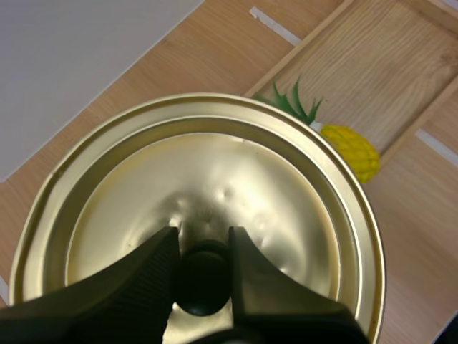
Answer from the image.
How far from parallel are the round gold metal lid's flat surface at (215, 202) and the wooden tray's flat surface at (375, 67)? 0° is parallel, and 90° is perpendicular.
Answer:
11°.
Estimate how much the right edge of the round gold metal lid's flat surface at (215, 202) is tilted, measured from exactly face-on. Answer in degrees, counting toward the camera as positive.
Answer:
4
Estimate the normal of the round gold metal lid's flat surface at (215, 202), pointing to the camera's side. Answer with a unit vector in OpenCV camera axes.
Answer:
(-0.03, -0.05, -1.00)
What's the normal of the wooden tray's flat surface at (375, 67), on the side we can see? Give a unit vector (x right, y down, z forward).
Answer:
(-0.10, -0.22, -0.97)
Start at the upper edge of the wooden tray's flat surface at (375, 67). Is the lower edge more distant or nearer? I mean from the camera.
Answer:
Nearer.
